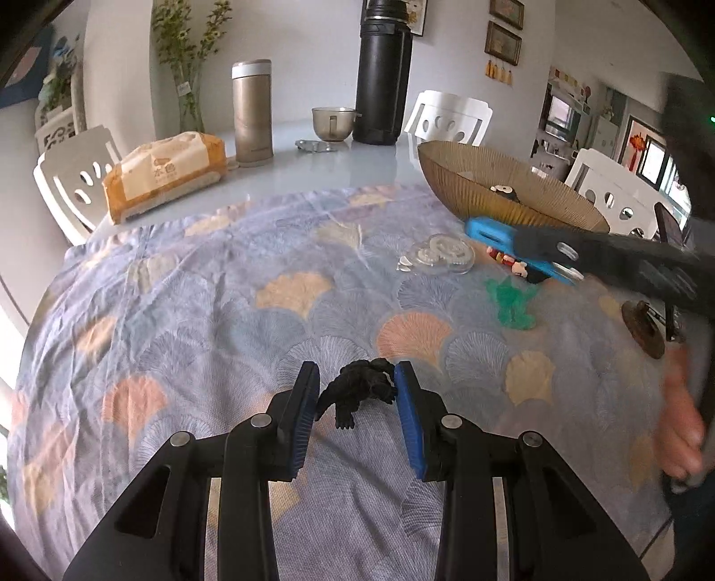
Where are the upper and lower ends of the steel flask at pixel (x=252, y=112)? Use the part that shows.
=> (x=254, y=59) and (x=253, y=165)
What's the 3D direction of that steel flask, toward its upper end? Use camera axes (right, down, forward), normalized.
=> [0.11, -0.75, -0.66]
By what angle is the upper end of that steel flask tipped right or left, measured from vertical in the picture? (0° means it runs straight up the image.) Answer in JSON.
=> {"direction": "none", "degrees": 0}
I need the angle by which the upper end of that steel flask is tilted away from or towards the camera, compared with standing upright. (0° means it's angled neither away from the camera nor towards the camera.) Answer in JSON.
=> {"direction": "away", "degrees": 1}
